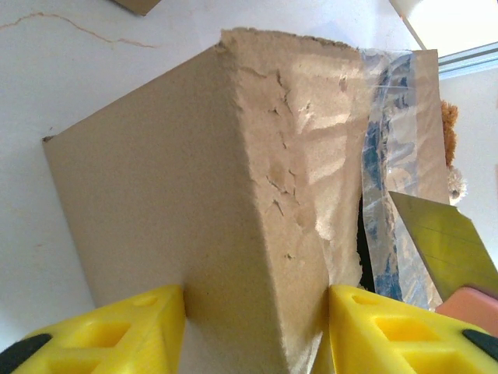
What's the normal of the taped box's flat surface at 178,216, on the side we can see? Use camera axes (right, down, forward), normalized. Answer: x=-0.66, y=0.24, z=-0.71
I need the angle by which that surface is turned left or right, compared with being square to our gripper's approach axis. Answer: 41° left
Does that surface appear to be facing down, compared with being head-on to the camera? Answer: yes
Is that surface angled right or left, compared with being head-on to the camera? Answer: left
